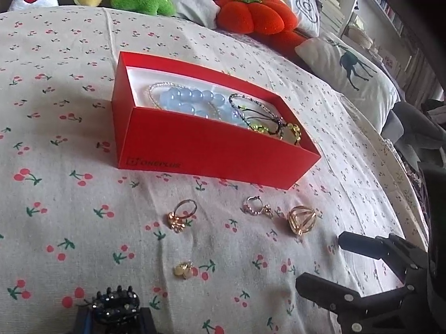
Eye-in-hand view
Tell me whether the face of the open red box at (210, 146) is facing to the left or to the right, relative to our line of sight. To the right
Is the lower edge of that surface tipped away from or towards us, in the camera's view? Away from us
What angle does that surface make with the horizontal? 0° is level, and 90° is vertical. 89°
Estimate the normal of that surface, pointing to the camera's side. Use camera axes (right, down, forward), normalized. [0.29, 0.75, -0.60]
